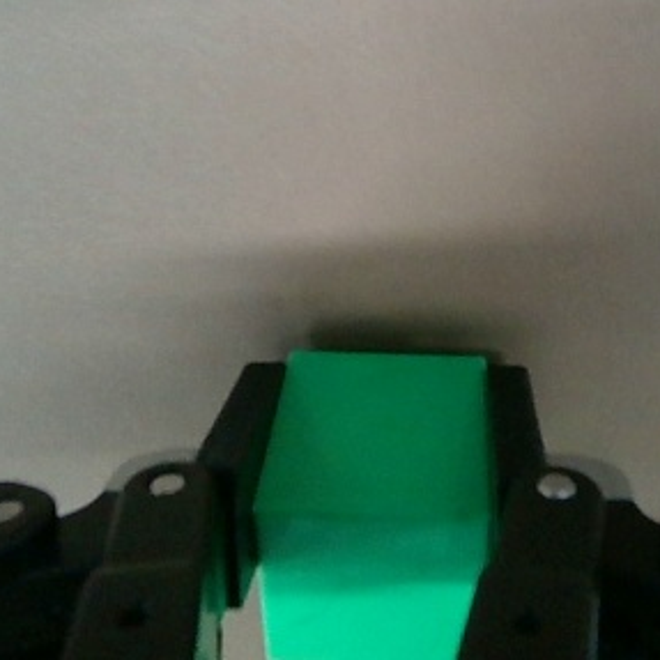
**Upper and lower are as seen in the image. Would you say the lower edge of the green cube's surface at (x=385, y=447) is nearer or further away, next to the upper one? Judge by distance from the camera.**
nearer

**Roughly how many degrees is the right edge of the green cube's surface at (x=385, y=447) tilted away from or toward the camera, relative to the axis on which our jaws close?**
away by 4°

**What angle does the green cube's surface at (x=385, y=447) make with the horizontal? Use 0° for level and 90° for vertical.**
80°

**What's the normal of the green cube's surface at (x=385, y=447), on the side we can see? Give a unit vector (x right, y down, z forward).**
[-0.02, -0.70, -0.72]

